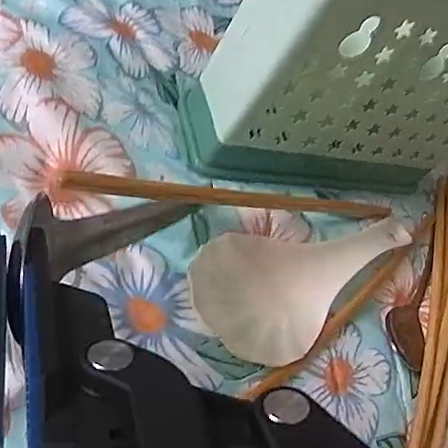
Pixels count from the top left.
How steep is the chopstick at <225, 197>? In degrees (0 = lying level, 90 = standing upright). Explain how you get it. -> Ends: right <390, 211>; left <58, 178>
Axis, left to right (right, down, forward): (0.81, 0.07, 0.58)
Up: (0.50, -0.51, -0.70)
Result: 2 deg.
